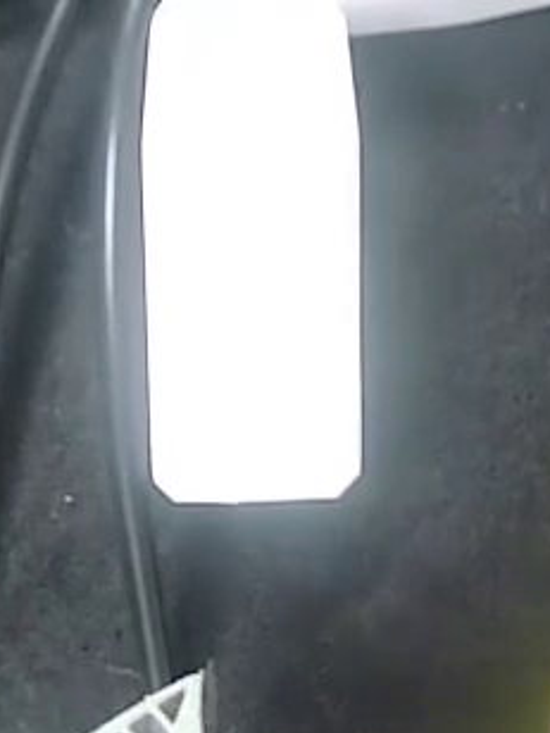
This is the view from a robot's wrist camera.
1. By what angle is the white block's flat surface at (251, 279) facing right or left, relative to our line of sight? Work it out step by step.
Normal (right, down, forward): x=0.00, y=-0.05, z=-1.00
Result: 1 degree left.
